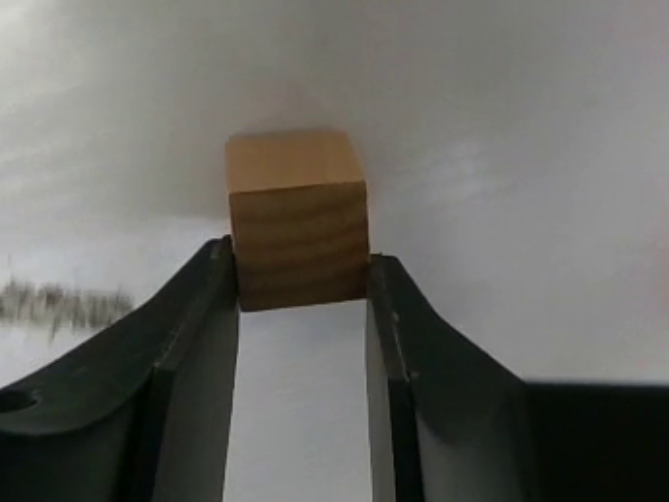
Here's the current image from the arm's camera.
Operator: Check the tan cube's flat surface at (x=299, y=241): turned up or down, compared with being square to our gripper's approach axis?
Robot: Up.
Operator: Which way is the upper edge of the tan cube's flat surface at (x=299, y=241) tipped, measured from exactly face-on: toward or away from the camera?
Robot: Toward the camera.
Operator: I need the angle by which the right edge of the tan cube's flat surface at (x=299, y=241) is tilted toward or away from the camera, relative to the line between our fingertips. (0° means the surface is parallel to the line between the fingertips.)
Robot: Away from the camera by 8 degrees.
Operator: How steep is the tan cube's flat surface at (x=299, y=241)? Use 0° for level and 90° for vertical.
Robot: 5 degrees.
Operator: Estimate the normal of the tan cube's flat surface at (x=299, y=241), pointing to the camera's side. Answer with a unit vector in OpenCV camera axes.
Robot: x=0.13, y=0.45, z=-0.88
